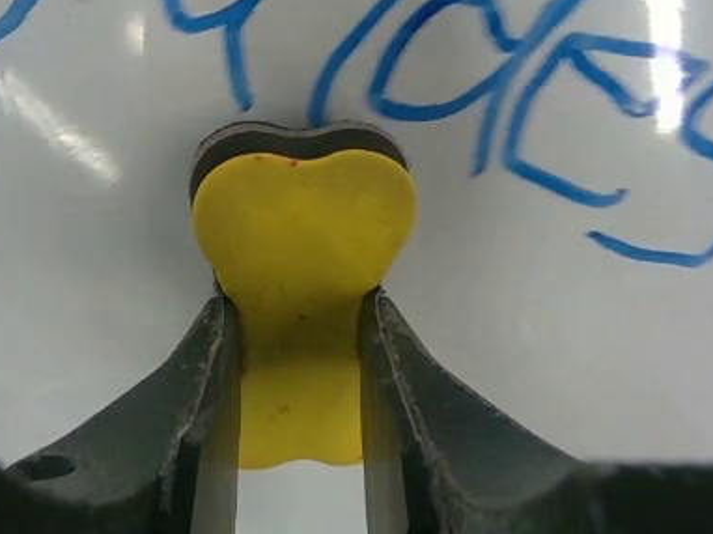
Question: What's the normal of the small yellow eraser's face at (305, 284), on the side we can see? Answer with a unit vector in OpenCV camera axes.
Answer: x=0.13, y=0.42, z=-0.90

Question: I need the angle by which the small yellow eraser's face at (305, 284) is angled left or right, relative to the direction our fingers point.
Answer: 5° right

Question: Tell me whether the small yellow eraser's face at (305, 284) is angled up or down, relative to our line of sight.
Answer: down

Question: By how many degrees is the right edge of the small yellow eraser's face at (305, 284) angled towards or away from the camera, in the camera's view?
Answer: 4° away

